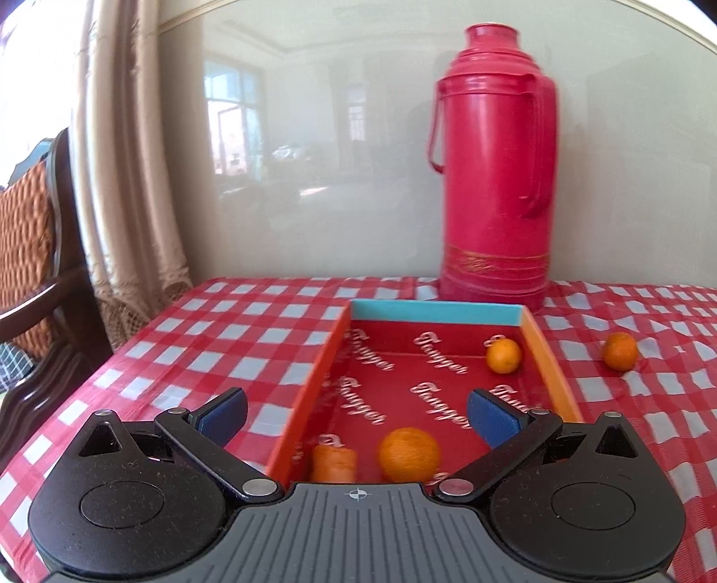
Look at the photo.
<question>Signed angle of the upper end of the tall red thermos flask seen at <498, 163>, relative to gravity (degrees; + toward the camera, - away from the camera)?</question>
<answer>1</answer>
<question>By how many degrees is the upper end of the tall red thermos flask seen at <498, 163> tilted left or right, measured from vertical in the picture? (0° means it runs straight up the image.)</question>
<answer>1° left</answer>
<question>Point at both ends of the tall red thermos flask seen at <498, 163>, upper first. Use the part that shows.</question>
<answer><487, 23> and <492, 305></answer>
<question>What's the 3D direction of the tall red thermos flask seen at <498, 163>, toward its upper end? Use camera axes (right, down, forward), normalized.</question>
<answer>x=-0.09, y=-0.91, z=-0.41</answer>
